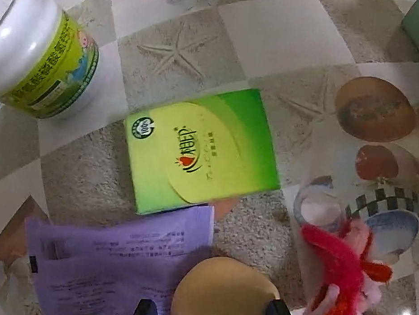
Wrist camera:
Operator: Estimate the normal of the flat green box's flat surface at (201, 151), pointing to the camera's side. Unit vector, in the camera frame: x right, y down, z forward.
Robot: [-0.12, -0.22, -0.97]
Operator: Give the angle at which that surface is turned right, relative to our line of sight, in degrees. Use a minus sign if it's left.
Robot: -9
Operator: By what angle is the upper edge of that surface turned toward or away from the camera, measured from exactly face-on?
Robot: away by 14°
